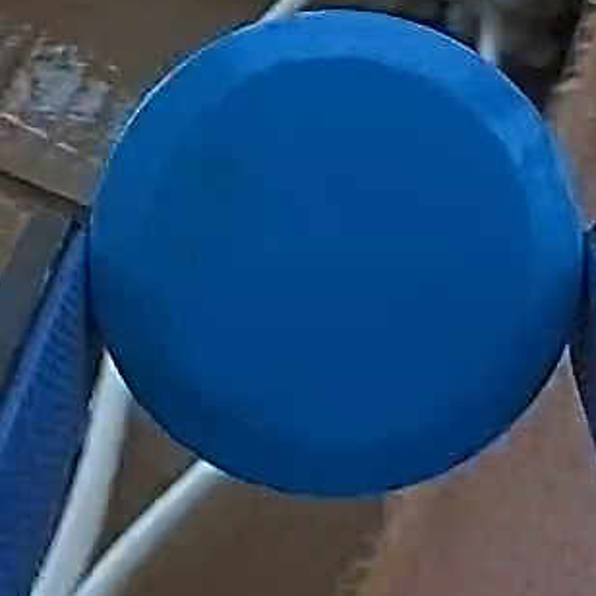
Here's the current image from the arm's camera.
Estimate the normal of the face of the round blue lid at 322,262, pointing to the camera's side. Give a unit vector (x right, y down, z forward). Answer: (-0.07, 0.11, -0.99)
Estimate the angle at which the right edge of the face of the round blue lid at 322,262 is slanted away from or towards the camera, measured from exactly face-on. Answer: towards by 3 degrees
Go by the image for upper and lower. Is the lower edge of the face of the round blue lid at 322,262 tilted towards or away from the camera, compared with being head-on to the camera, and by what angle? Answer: away by 5 degrees
